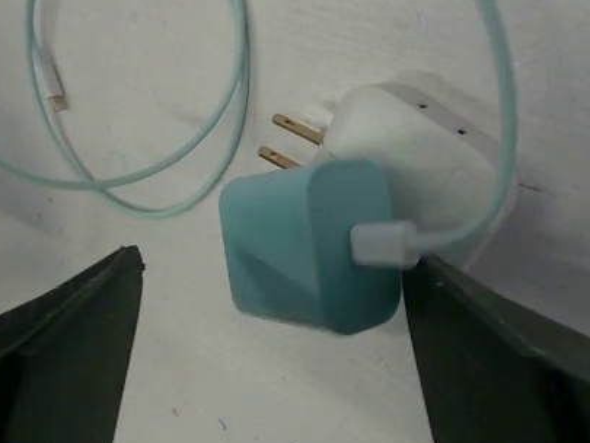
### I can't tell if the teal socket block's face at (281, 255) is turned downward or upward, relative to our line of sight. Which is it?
downward

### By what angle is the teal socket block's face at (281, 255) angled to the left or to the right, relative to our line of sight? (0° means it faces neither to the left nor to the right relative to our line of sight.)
to the left by 45 degrees

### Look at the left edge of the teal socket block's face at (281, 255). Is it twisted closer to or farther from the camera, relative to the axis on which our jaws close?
farther from the camera

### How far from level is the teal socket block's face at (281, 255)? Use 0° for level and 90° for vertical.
8 degrees

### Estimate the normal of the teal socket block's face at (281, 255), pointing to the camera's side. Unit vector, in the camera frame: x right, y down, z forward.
x=-0.67, y=0.20, z=-0.71

